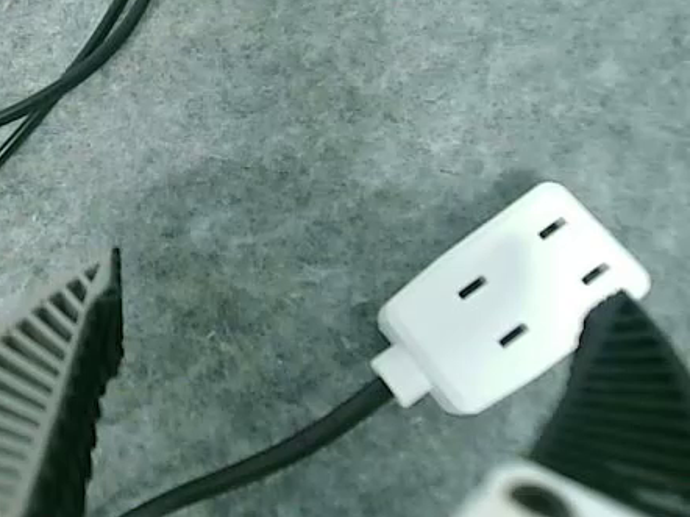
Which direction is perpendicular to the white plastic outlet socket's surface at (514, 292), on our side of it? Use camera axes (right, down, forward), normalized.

x=0.06, y=-0.20, z=-0.98

